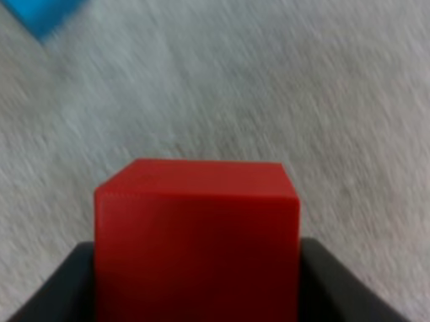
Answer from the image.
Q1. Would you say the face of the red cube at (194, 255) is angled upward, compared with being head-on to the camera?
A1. No

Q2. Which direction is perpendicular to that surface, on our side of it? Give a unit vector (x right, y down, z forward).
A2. x=0.03, y=0.24, z=-0.97

